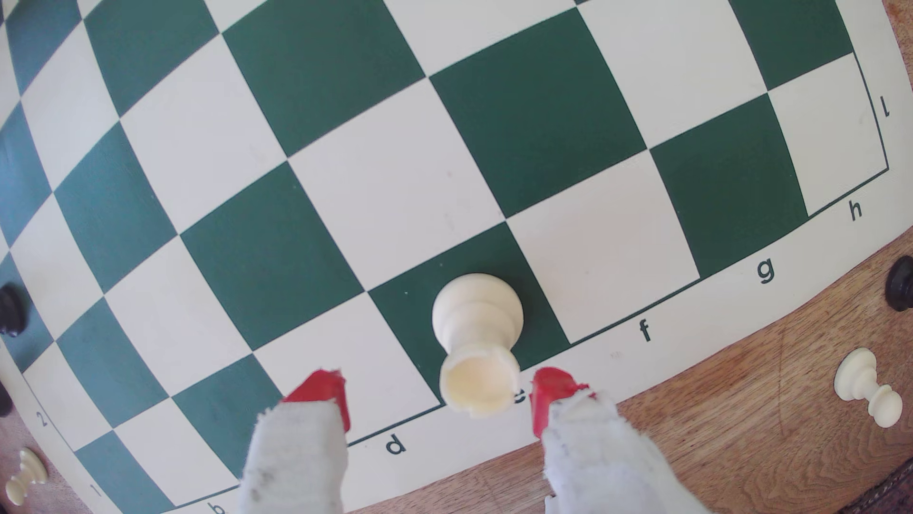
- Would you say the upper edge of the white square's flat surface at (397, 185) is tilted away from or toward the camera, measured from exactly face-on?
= toward
